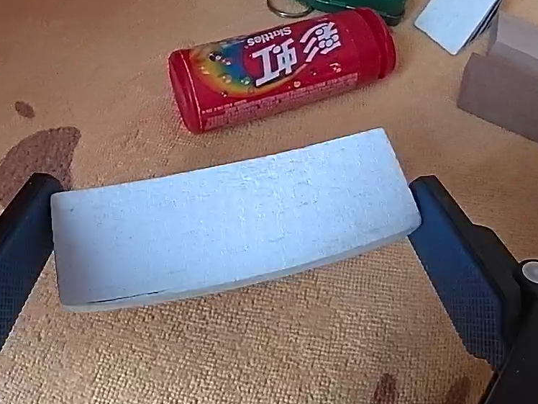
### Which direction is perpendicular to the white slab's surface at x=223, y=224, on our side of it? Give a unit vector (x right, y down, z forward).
x=0.09, y=-0.30, z=-0.95

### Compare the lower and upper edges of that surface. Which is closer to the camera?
Lower

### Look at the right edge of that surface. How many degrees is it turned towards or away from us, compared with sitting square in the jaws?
0 degrees

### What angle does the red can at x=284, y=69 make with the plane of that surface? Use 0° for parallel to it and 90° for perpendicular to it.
3 degrees

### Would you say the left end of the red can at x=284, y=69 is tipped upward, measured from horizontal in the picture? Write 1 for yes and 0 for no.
0

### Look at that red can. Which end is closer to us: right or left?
Left

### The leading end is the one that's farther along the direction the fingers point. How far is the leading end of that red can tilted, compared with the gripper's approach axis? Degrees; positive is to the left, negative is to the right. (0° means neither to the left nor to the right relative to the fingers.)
-71

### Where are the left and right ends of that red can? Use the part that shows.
x=175, y=101 and x=391, y=35

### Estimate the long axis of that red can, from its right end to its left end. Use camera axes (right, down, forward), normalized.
x=-0.91, y=0.35, z=-0.24

